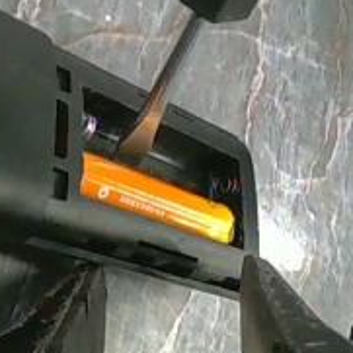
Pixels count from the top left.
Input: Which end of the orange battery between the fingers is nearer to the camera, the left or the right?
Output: left
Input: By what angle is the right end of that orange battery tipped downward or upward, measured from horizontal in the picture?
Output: 21° down
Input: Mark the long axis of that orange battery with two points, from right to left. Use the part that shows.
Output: x=236, y=230 and x=78, y=170
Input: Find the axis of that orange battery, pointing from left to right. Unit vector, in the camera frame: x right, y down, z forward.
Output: (0.68, 0.28, 0.67)
